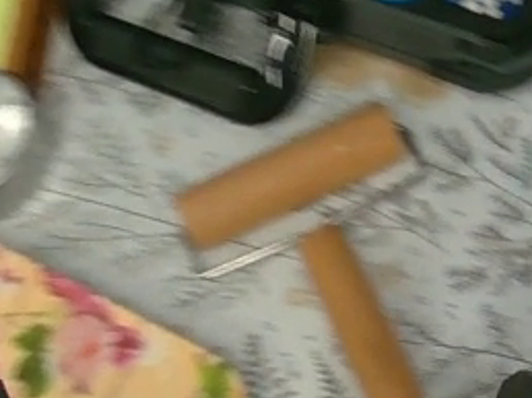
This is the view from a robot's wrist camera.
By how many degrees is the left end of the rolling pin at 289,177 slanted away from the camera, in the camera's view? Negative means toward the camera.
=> -1
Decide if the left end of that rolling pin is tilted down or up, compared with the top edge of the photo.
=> down
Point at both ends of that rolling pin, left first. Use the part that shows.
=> 182,229 and 398,124
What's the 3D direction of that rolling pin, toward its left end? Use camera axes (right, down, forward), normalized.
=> [-0.90, 0.43, 0.01]
